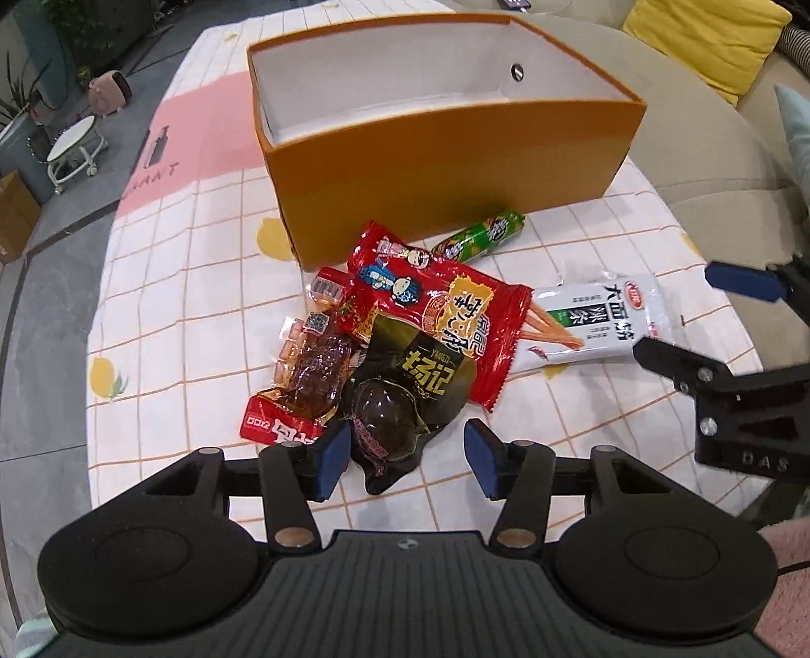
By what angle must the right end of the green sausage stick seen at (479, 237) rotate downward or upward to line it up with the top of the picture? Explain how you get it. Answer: Ends: right (525, 217); left (434, 259)
Result: Turn it down by 25 degrees.
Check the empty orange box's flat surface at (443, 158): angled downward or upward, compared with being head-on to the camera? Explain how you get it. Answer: Normal (right, down, forward): (0.36, 0.83, -0.42)
Result: Down.
